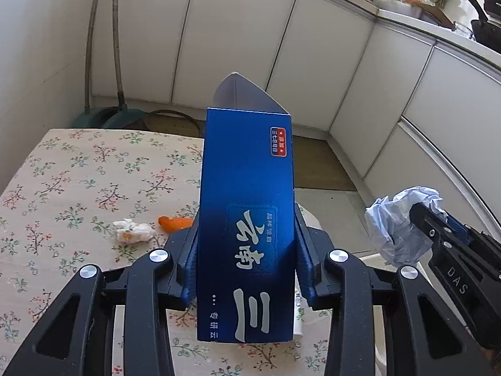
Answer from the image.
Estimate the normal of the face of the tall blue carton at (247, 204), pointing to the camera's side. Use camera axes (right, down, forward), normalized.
[0.13, -0.15, -0.98]

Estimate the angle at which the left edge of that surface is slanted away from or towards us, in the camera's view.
towards us by 7°

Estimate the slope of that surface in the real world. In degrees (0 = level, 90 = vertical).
35°

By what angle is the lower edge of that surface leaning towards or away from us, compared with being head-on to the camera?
towards us by 5°

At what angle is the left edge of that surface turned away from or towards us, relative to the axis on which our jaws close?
towards us by 6°

